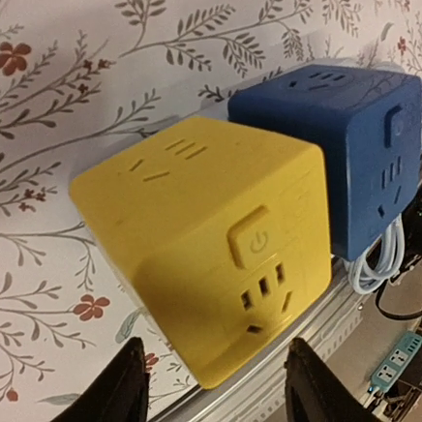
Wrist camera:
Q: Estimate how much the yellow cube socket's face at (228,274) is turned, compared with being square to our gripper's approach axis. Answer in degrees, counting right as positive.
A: 35
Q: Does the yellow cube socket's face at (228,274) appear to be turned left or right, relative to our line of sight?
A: right
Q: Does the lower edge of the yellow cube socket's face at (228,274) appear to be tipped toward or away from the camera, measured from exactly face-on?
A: away
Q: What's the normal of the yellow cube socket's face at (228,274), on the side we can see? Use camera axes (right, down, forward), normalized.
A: (0.55, 0.33, -0.77)
